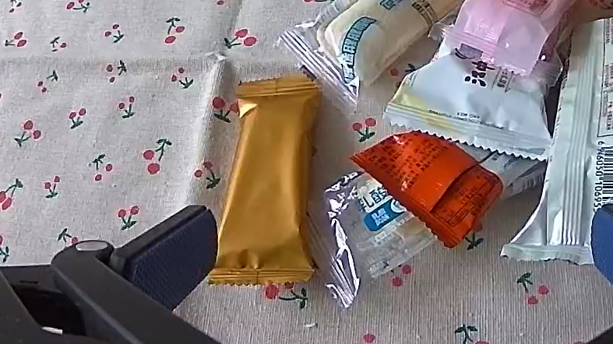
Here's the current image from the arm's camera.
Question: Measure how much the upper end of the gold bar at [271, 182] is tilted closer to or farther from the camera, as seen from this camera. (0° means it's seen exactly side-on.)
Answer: 30 degrees farther from the camera

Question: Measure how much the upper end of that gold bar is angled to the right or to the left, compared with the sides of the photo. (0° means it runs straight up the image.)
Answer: 7 degrees to the right

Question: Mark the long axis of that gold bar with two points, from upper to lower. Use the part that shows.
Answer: [285, 72] and [259, 292]

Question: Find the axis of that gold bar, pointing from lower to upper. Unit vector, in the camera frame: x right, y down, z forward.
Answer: (0.08, -0.86, 0.50)

